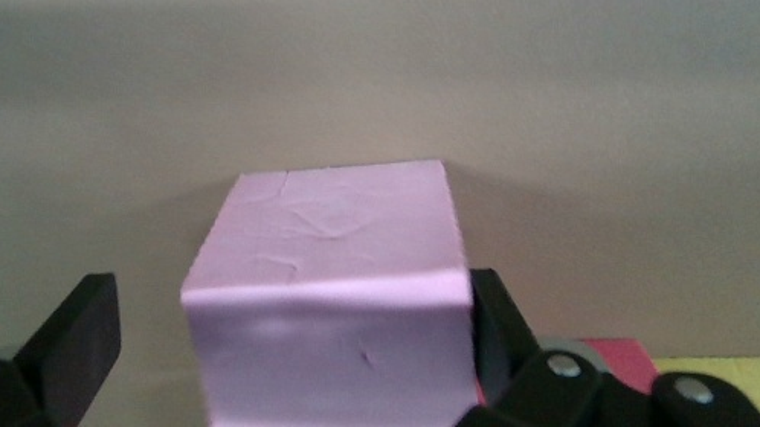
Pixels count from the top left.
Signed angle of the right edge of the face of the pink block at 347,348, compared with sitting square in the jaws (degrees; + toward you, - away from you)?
5
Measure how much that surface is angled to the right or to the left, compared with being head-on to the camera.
Left by 4°
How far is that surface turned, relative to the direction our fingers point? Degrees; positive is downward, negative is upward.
6
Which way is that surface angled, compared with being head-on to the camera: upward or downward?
Down
